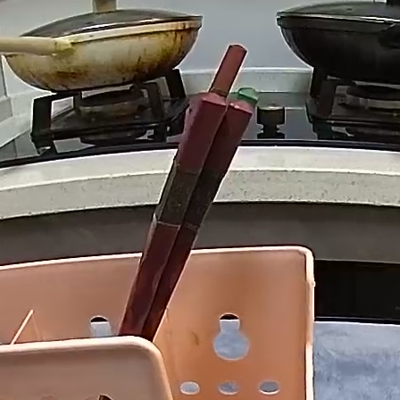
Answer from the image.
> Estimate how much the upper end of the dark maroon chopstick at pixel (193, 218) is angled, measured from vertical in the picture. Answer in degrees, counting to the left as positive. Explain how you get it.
Ends: upper (246, 101); lower (145, 337)
Result: -23
